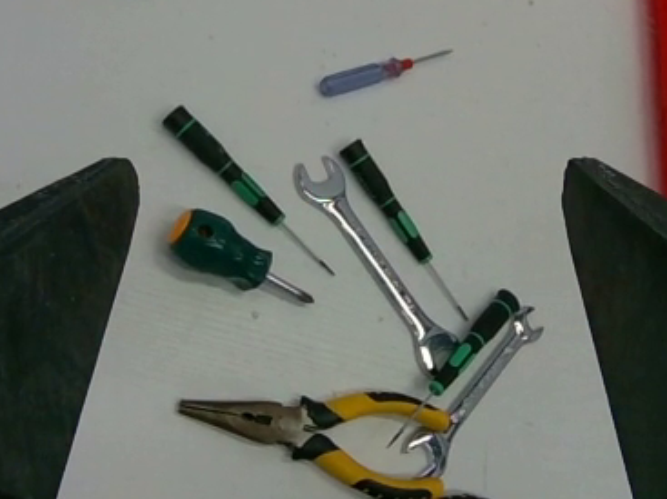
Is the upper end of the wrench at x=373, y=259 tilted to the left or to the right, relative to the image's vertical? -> left
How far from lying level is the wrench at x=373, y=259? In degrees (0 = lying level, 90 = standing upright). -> 0 degrees
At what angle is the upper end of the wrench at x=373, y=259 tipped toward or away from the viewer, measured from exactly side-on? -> 6 degrees toward
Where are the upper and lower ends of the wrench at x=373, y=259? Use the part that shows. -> x=305, y=159 and x=446, y=364
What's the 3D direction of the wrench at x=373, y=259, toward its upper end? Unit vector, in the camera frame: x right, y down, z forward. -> [-0.57, -0.82, -0.05]
